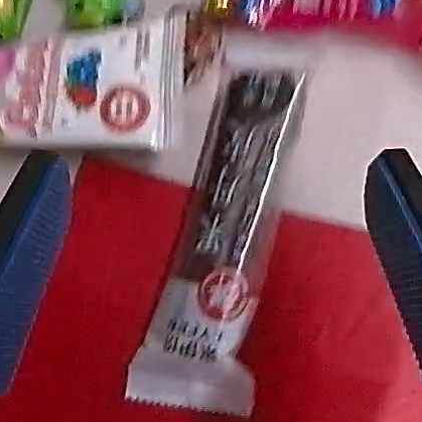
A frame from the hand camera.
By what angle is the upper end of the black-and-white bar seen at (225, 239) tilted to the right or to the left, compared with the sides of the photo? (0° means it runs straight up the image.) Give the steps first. Ends: upper (273, 61); lower (173, 413)
Result: 16 deg right.
